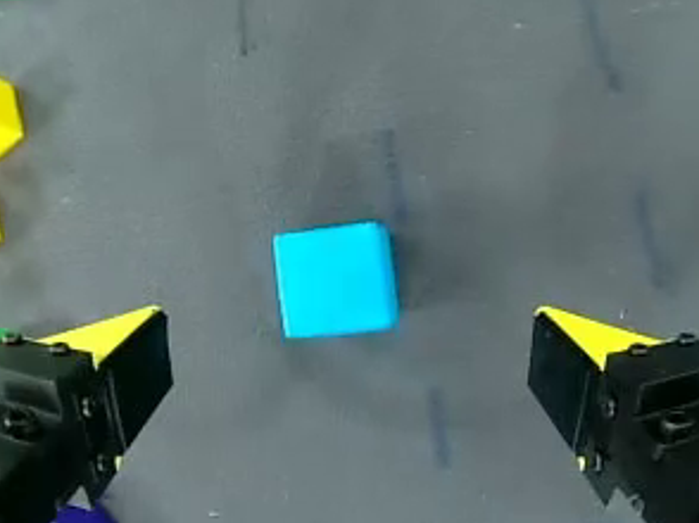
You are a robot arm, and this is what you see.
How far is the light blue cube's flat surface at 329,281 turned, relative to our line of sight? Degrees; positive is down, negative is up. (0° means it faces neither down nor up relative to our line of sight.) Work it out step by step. Normal (right, down, forward): (-0.16, 0.03, -0.99)
Result: 4
